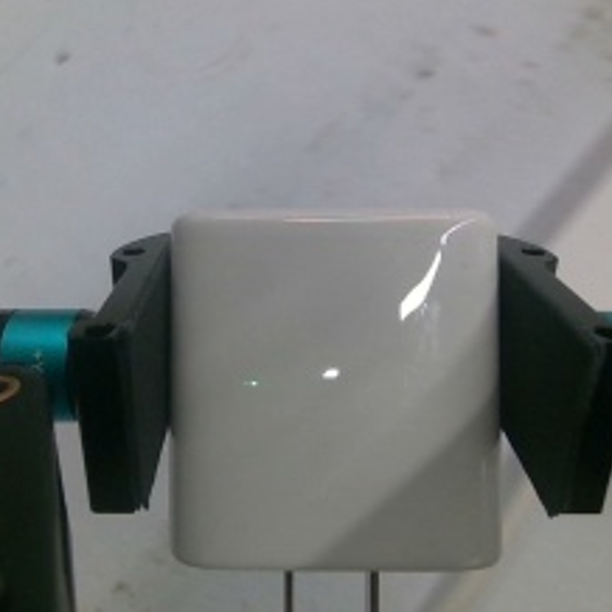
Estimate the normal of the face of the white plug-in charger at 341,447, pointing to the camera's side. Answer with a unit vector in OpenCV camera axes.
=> x=0.01, y=0.05, z=-1.00
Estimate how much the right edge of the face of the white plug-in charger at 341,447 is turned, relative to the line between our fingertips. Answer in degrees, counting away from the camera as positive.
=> -2
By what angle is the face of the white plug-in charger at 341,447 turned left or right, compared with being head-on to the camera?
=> 4 degrees right
